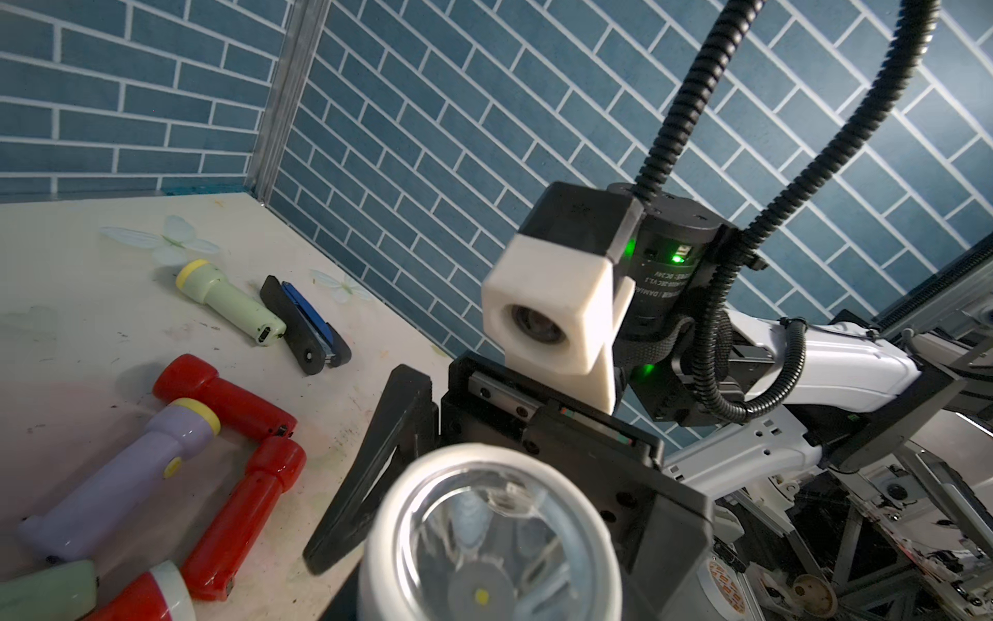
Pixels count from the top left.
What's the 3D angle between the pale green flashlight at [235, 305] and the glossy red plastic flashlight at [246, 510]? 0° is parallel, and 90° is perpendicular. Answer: 78°
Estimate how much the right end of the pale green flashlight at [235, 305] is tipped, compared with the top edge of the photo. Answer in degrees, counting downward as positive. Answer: 36
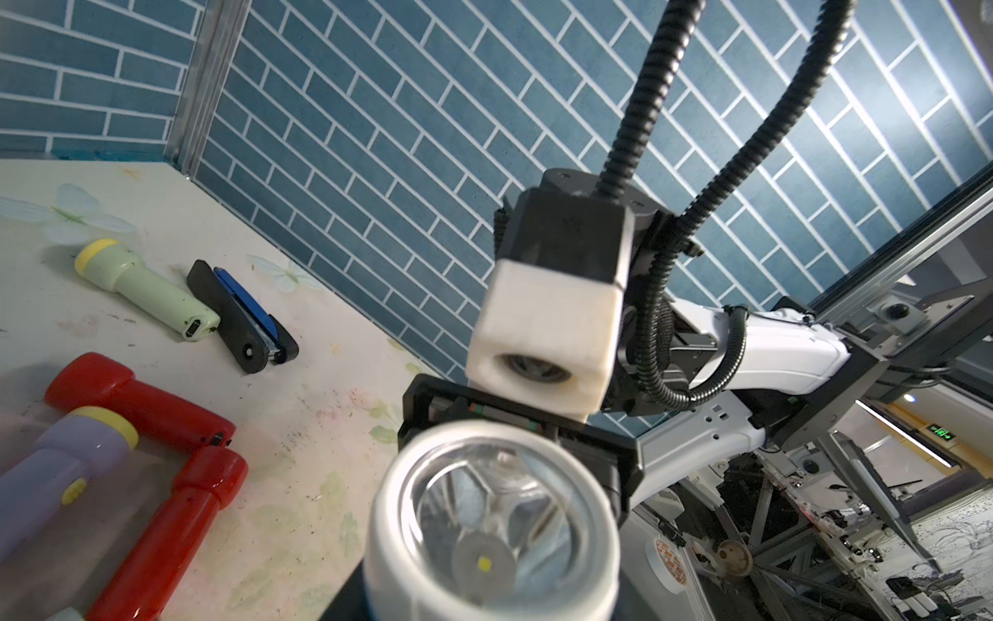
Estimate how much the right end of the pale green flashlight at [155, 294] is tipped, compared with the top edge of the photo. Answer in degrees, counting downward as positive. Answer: 34
